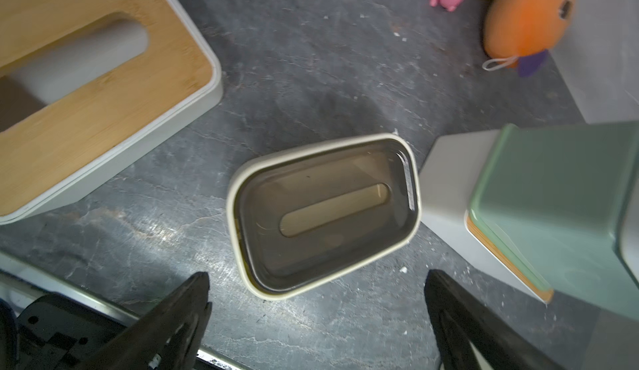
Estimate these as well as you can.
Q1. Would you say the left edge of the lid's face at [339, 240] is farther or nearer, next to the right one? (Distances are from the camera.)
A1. nearer

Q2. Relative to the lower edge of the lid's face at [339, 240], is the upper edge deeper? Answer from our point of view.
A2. no

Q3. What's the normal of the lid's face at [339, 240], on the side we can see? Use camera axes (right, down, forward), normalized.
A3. x=0.36, y=0.09, z=-0.93

